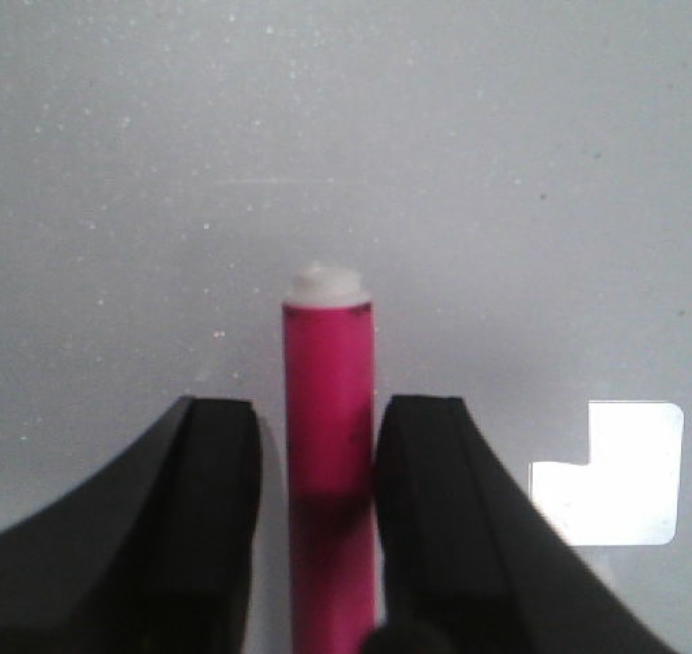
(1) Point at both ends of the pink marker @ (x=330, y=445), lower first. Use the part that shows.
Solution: (x=335, y=653) and (x=326, y=264)
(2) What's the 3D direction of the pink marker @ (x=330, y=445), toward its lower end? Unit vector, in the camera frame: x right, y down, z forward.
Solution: x=0.02, y=0.98, z=0.21
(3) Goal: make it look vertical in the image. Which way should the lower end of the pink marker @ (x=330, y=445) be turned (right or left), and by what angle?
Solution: Turn it left by 1°
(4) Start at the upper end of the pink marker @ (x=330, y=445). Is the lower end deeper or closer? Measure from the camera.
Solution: Deeper
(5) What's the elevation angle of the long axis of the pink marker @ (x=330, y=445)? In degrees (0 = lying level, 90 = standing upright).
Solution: 3°
